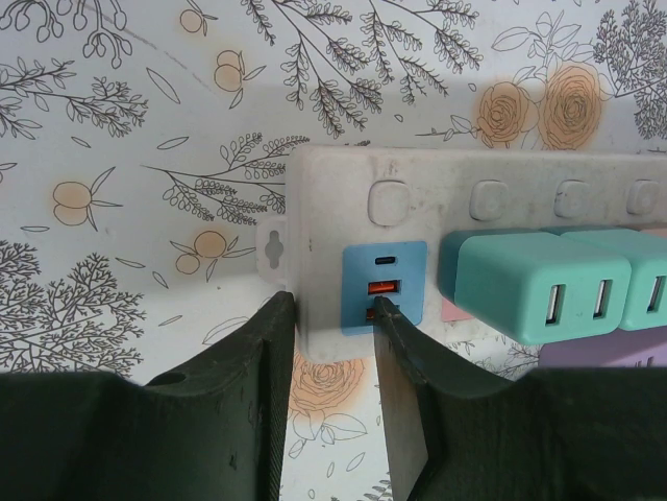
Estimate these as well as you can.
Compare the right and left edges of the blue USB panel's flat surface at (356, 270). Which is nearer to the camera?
left
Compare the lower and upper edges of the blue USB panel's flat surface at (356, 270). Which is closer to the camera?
upper
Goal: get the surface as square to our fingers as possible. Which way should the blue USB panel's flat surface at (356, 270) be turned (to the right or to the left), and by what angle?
turn it 22 deg left
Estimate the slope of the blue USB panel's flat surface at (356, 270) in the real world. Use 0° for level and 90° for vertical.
3 deg
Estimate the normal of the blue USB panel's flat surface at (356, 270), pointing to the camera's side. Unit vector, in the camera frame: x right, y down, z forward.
x=0.32, y=0.29, z=-0.90
